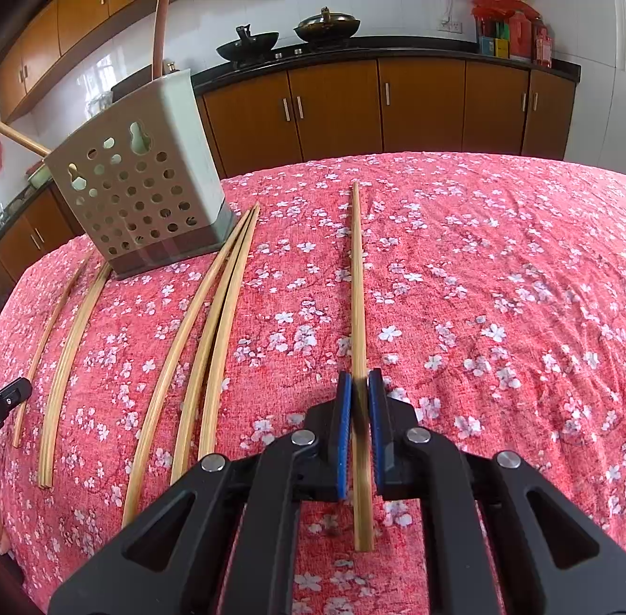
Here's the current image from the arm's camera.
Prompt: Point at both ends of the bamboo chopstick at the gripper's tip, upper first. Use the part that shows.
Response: (355, 181) and (363, 551)

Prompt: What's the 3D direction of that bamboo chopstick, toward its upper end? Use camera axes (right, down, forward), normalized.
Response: x=0.08, y=-0.76, z=0.64

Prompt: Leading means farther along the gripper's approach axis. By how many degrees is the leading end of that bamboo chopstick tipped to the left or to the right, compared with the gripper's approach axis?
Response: 1 degree left

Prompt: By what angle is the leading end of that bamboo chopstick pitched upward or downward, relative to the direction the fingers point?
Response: 35 degrees up

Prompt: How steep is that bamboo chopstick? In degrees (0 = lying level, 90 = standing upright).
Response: 0 degrees

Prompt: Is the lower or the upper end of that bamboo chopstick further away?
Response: Upper

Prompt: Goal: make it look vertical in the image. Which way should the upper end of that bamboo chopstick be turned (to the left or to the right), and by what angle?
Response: Turn it 1 degree right

